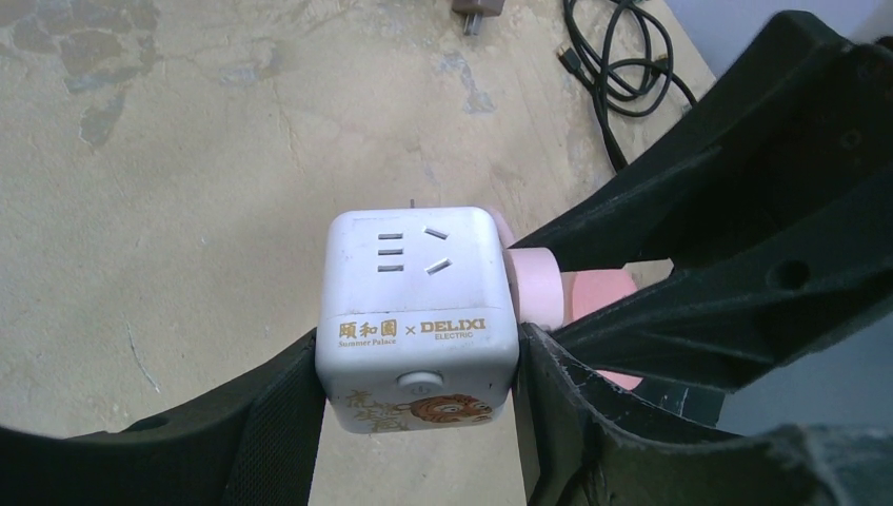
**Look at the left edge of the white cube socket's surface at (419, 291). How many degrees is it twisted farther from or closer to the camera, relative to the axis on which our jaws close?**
Closer by 2 deg

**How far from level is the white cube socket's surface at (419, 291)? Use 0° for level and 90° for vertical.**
34 deg

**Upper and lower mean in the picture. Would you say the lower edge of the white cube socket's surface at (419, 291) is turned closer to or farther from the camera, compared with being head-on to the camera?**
Closer

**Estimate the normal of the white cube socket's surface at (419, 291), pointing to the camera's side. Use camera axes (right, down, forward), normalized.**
[0.03, -0.60, -0.80]

